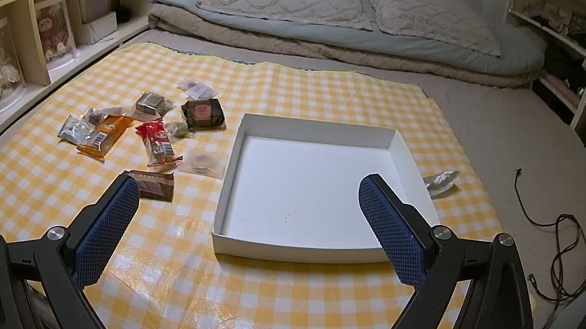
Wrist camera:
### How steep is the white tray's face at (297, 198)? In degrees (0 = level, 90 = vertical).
1 deg

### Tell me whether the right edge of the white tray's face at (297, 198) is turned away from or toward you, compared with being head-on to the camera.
Away

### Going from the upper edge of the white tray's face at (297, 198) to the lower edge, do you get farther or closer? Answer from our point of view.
Closer

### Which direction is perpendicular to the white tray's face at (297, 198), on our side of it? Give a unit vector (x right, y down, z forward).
(0.17, -0.70, -0.69)

